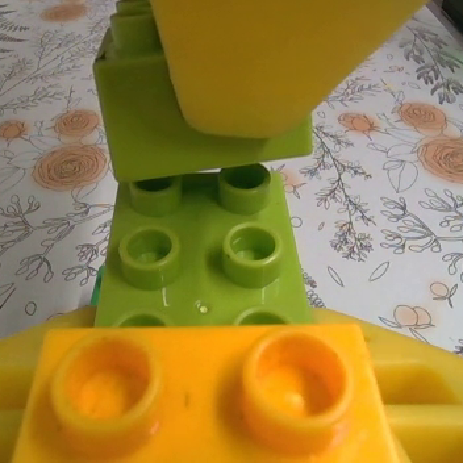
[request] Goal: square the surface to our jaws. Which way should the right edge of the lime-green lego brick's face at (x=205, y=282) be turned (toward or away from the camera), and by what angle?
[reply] 0°
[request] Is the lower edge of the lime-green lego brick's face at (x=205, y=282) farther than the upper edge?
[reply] No
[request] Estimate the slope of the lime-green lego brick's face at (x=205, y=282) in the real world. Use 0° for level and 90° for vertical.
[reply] 5°
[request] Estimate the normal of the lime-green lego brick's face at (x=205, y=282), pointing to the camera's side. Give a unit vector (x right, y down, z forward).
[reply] x=0.02, y=-0.63, z=-0.78
